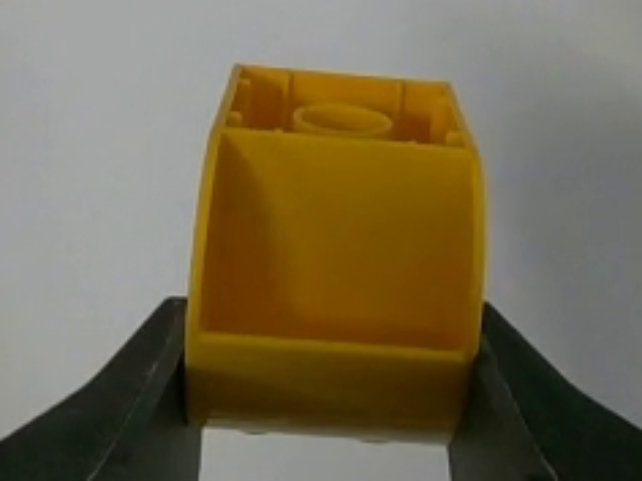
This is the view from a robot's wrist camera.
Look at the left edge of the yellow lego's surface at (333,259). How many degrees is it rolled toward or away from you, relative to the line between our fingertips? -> 0°
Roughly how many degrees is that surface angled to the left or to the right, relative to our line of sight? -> 0°
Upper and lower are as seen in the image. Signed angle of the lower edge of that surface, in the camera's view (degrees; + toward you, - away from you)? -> 3
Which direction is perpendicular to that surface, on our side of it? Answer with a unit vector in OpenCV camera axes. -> [-0.01, -0.08, -1.00]
